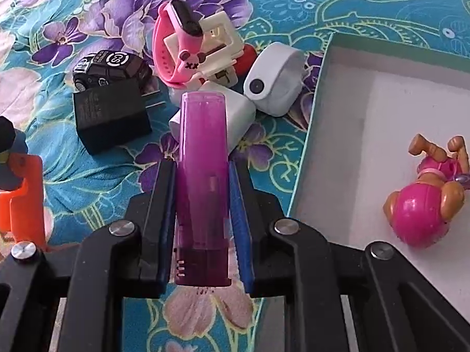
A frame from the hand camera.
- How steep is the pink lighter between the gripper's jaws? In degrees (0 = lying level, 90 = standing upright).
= 13°
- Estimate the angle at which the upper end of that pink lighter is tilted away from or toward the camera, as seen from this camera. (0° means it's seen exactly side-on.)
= Away from the camera by 12°
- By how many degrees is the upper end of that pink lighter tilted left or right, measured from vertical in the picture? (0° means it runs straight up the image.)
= Right by 1°
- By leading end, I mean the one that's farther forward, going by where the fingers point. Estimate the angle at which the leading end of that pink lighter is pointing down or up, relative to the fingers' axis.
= Up by 45°
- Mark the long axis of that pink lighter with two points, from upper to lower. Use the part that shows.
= 203,91 and 202,286
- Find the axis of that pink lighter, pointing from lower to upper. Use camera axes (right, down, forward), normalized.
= [-0.03, -0.97, 0.23]
